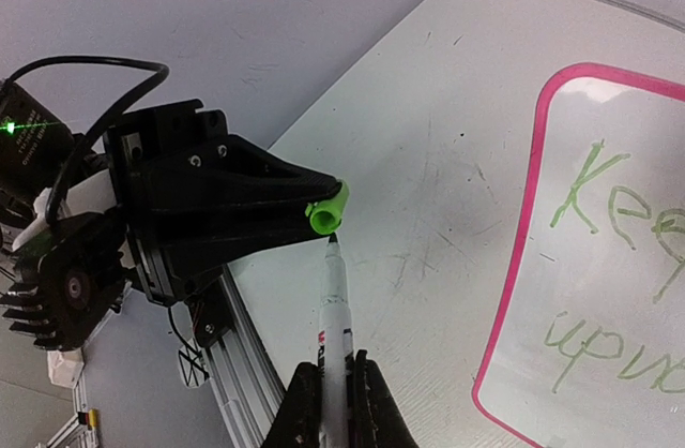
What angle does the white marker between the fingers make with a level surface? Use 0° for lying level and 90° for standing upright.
22°.
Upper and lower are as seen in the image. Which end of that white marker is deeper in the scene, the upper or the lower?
The upper end.
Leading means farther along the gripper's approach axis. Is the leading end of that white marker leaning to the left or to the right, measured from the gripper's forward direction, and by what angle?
0°.
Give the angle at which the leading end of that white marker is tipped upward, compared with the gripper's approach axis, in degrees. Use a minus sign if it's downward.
3
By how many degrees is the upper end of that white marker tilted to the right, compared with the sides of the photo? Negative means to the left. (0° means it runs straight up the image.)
-1
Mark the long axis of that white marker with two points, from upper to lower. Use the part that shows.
(335, 235) and (337, 447)
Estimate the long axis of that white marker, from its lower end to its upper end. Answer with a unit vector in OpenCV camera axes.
x=-0.02, y=-0.56, z=0.82
